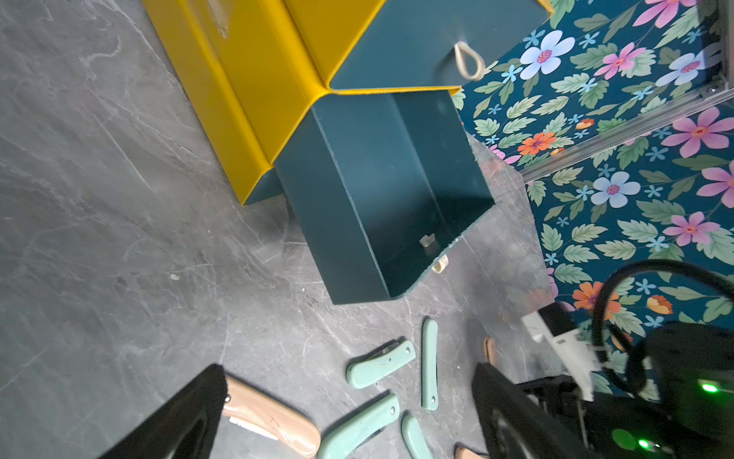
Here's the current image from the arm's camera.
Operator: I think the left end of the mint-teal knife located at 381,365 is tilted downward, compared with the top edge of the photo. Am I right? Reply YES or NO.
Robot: YES
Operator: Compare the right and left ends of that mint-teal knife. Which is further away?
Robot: right
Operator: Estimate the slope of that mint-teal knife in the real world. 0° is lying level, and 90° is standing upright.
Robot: 1 degree
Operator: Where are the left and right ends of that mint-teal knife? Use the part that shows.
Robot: 348,383 and 414,347
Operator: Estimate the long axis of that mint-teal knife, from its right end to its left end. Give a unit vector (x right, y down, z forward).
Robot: (-0.73, 0.04, -0.68)
